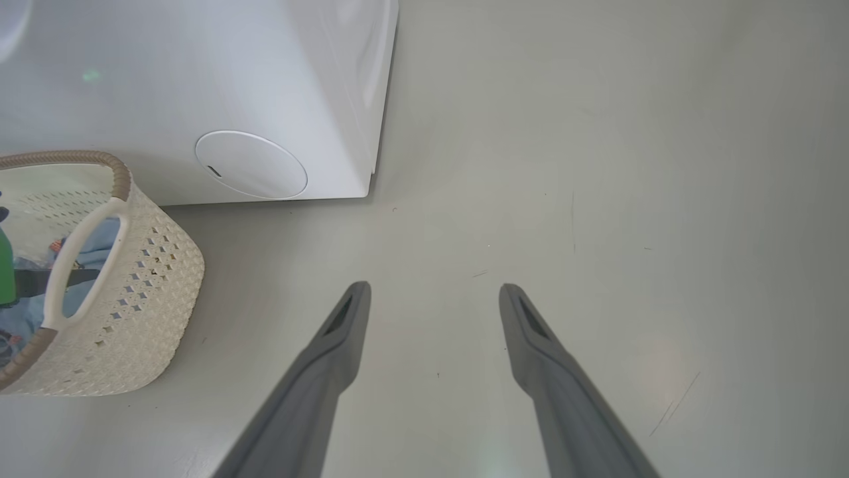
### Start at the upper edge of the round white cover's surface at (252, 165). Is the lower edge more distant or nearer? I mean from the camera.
More distant

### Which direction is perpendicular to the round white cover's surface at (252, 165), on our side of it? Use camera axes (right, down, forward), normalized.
(-0.03, 0.88, -0.48)

